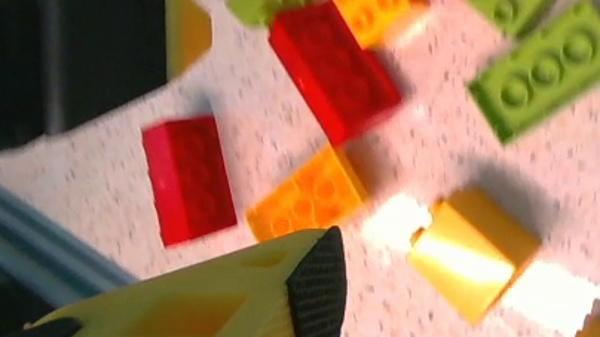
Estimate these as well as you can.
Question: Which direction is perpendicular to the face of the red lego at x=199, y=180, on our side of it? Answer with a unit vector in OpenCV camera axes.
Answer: x=0.69, y=-0.19, z=-0.70

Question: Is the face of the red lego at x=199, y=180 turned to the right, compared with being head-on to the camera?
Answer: yes

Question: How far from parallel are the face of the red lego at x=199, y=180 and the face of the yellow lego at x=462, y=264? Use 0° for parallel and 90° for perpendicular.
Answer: 87 degrees

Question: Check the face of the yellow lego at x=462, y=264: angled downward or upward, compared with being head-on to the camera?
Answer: down

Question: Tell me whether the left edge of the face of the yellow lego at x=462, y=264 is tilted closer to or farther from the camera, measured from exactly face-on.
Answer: farther

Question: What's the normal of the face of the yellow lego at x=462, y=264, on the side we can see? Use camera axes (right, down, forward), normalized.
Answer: x=-0.64, y=0.14, z=-0.75

